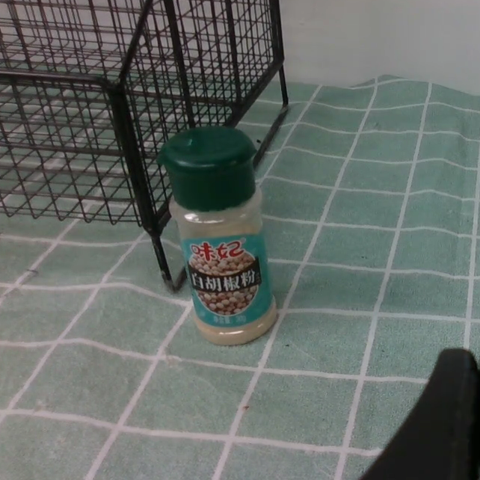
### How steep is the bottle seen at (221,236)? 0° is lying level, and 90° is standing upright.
87 degrees

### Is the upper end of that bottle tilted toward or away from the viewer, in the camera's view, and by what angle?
toward by 33 degrees

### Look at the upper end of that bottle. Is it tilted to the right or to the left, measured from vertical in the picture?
left

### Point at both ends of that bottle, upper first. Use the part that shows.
(203,126) and (239,344)

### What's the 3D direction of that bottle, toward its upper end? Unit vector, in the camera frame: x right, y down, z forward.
x=-0.12, y=-0.83, z=-0.54

